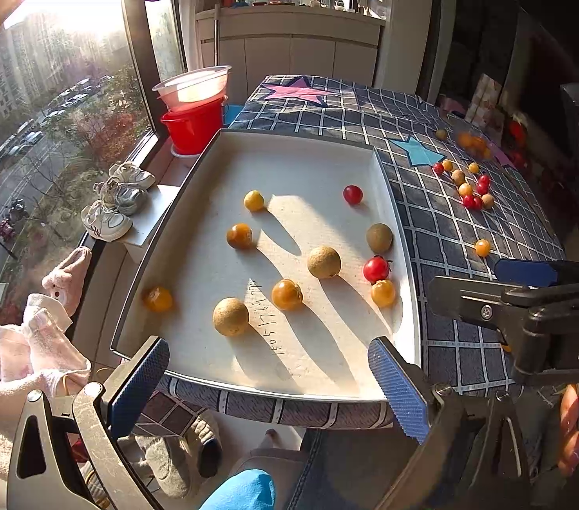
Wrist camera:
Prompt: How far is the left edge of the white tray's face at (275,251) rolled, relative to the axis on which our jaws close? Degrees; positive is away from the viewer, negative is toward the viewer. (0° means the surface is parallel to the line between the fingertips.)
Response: 1

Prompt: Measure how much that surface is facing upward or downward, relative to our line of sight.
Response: up by 36°

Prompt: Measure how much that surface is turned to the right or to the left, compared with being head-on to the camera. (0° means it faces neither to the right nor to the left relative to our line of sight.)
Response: right by 2°

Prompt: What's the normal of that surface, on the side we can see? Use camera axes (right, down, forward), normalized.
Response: (0.07, -0.57, -0.82)

